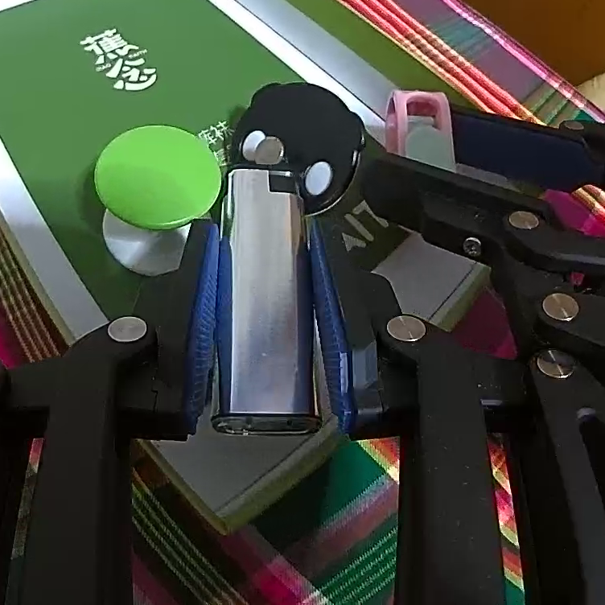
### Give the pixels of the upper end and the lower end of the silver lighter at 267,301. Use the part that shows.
267,167 and 266,435

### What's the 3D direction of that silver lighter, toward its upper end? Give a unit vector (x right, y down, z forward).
[-0.04, -0.90, 0.43]

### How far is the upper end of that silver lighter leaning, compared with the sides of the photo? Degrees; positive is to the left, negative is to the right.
0

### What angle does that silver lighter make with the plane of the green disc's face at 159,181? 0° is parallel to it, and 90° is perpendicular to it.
5 degrees

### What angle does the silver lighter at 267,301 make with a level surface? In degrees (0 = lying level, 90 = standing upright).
3 degrees

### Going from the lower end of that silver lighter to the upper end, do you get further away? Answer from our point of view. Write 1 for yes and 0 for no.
1

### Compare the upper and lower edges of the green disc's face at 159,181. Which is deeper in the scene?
the upper edge

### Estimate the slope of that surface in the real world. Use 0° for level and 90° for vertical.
3 degrees

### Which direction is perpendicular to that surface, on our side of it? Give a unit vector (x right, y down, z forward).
[0.26, -0.34, -0.90]

